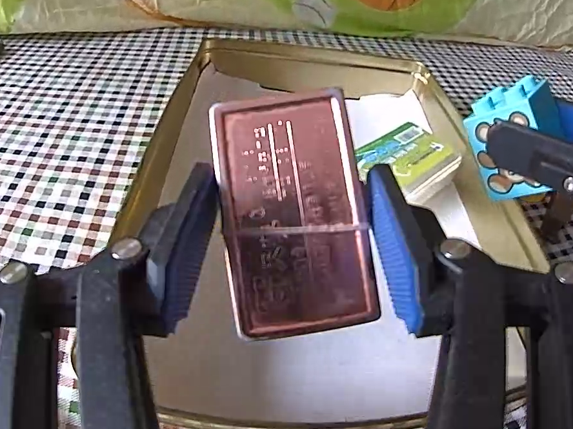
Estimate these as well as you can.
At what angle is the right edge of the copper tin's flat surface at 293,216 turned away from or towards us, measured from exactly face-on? 0 degrees
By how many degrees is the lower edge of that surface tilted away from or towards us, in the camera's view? towards by 1 degree
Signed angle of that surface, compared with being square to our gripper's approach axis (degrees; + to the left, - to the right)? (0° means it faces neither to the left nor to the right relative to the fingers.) 1
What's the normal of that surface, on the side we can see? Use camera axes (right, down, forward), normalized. x=-0.02, y=-0.03, z=-1.00
